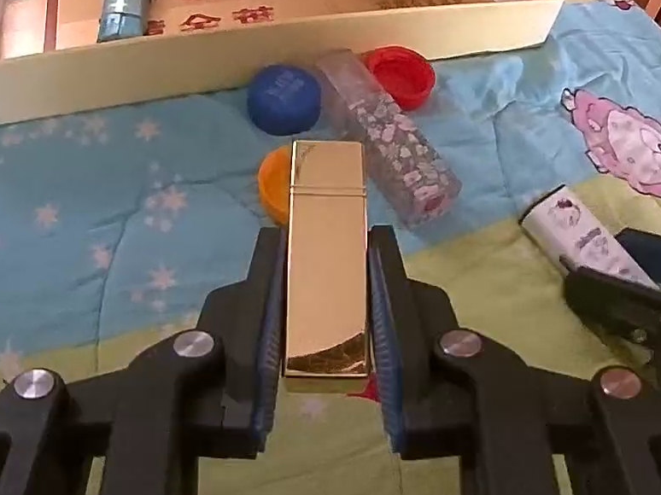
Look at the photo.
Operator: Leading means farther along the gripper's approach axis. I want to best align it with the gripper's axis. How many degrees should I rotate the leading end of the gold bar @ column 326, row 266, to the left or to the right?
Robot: turn it to the right by 1°
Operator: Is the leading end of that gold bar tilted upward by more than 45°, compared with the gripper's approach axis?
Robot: no
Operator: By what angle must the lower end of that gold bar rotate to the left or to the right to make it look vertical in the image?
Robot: 0°
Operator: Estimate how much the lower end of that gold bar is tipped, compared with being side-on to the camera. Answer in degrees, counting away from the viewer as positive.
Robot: -22
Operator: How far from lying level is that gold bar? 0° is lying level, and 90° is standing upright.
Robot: 7°
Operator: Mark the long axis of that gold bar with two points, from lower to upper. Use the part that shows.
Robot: column 327, row 391 and column 325, row 140
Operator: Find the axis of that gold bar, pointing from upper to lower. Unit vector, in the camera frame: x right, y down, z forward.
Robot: [0.01, 0.92, -0.39]
